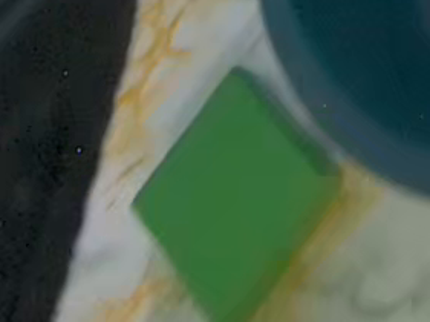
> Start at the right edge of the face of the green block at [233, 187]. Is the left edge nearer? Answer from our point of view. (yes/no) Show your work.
Normal (right, down, forward): [-0.42, -0.02, -0.91]
Result: No.
